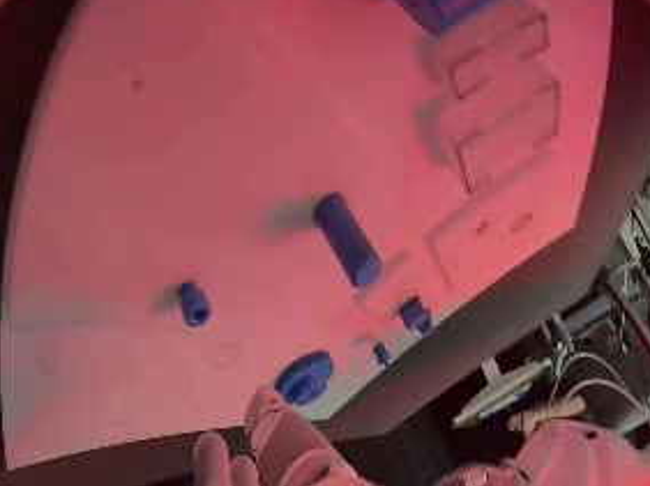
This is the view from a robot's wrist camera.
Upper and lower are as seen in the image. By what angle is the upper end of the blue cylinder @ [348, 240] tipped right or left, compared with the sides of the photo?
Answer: left by 30°
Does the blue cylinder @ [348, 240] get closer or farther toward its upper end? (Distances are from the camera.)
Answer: farther
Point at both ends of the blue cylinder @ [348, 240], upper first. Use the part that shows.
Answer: [323, 200] and [371, 281]
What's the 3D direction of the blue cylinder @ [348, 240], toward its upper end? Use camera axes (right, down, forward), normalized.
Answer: (-0.45, -0.67, 0.59)
